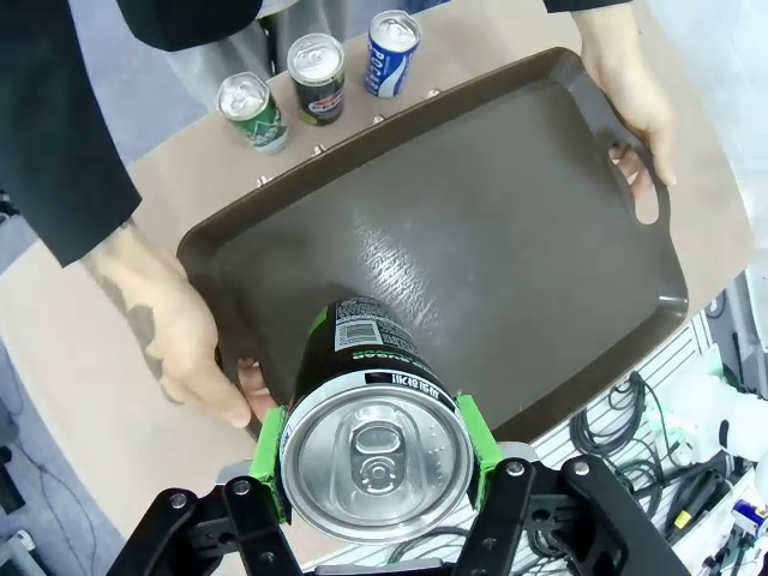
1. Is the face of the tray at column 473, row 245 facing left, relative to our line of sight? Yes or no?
no
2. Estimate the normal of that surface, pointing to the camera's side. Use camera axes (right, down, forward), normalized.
(0.09, 0.07, -0.99)
